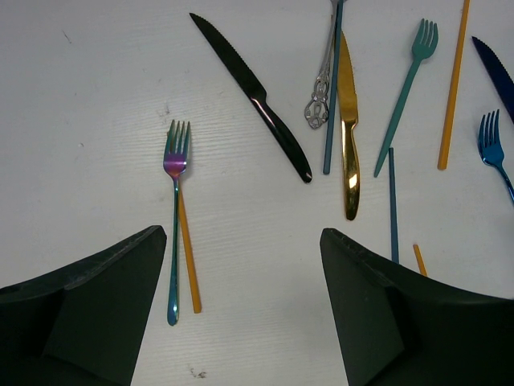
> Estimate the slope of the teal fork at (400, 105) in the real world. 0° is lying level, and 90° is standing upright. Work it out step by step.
Ends: lower (373, 176); upper (432, 21)
Axis, upper to lower (right, down, forward): x=-0.35, y=0.94, z=0.01
Up: x=0.02, y=-0.04, z=-1.00
Result: 3°
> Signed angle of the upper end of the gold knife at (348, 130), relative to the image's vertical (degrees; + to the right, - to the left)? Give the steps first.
Ends: upper (343, 33); lower (353, 219)
Result: -3
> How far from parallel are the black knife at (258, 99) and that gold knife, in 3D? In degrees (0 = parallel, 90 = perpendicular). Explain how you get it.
Ends: upper (195, 9); lower (313, 179)
Axis, lower to upper (right, down, forward): x=-0.56, y=-0.83, z=0.03
Other ends: upper (343, 33); lower (353, 219)
Other axis, lower to upper: x=-0.04, y=-1.00, z=0.03
Result: 32°
